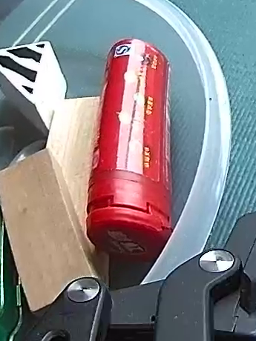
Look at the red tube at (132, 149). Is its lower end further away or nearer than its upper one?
nearer
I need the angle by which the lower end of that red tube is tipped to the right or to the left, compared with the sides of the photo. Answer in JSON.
{"direction": "left", "degrees": 3}
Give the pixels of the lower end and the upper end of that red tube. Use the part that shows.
(131, 258) and (142, 39)
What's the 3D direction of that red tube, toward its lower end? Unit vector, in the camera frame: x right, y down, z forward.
[-0.06, 0.81, -0.58]
